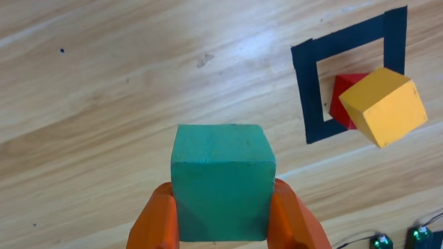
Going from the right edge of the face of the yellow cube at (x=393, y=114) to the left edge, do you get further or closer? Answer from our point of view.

closer

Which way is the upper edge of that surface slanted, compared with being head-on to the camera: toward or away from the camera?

toward the camera

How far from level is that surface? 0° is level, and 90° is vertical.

1 deg

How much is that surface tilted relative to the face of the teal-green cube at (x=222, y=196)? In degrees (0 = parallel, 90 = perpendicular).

6 deg

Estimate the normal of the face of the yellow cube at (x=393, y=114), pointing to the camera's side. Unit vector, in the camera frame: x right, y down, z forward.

x=0.11, y=0.39, z=-0.91

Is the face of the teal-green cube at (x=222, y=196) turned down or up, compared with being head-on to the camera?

down

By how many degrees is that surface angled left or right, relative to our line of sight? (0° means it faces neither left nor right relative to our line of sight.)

2 deg right

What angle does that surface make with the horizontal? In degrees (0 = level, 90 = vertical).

7 deg

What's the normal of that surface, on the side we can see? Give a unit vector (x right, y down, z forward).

x=0.03, y=0.32, z=-0.95

